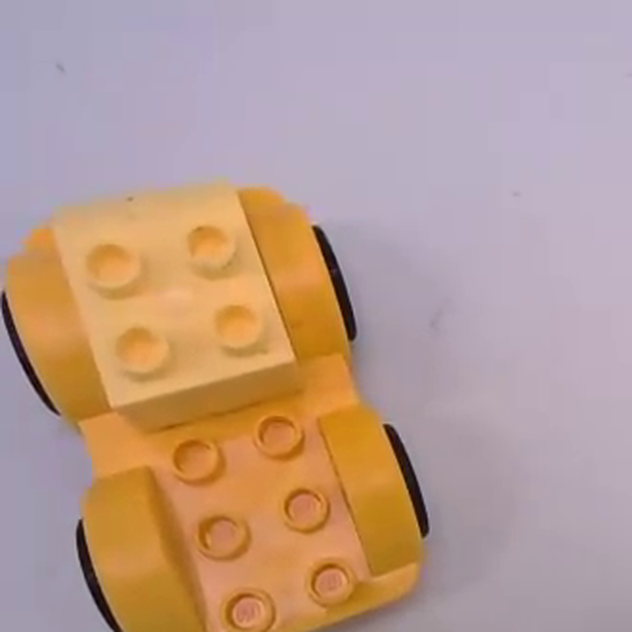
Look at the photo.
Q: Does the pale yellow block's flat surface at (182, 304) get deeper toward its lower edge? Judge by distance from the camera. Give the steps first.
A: Normal (right, down, forward): x=-0.02, y=-0.35, z=-0.94
Result: No
